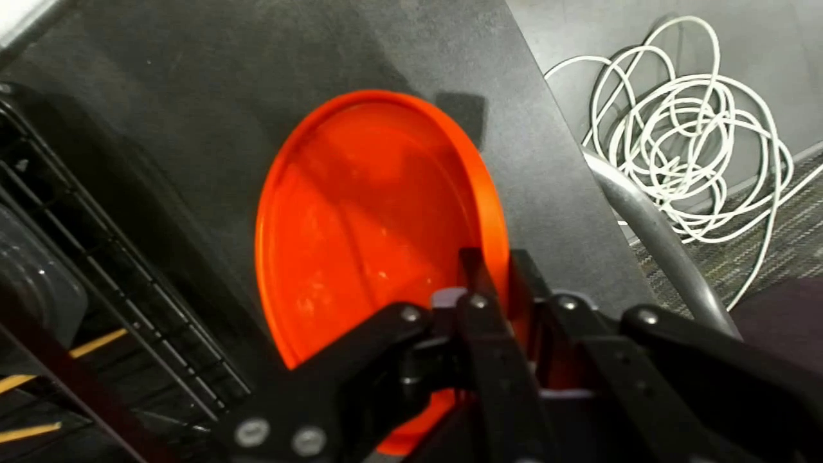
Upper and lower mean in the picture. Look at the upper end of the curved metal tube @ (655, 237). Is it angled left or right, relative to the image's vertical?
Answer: left
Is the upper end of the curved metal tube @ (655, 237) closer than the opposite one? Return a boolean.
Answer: true
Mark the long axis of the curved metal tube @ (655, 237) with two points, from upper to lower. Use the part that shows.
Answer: (587, 145) and (732, 342)
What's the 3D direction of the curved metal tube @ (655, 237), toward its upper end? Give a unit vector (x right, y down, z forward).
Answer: [-0.67, -0.65, -0.36]
